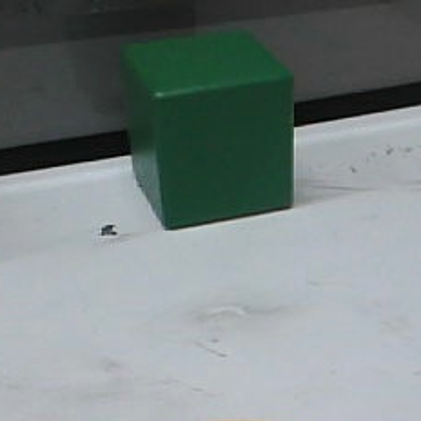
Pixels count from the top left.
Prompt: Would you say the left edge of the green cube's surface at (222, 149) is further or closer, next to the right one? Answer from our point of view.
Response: closer

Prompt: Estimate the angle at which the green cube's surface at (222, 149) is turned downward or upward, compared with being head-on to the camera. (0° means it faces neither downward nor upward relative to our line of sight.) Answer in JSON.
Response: {"direction": "down", "degrees": 24}

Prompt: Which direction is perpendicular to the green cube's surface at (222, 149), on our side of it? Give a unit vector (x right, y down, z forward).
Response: x=0.27, y=0.45, z=-0.85

